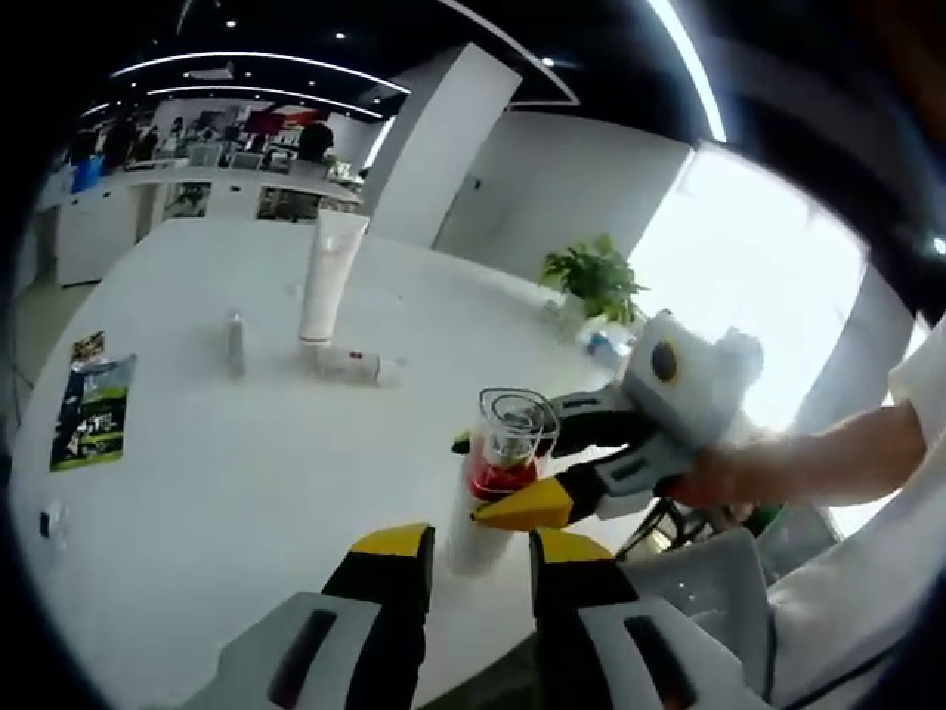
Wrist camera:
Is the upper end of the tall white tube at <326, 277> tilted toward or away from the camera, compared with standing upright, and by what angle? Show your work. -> Ends: upper <344, 212>; lower <314, 344>
Axis, lower to upper (right, down, forward): x=0.38, y=-0.83, z=-0.41
Up: x=0.41, y=-0.81, z=-0.42
Result: 2 deg away
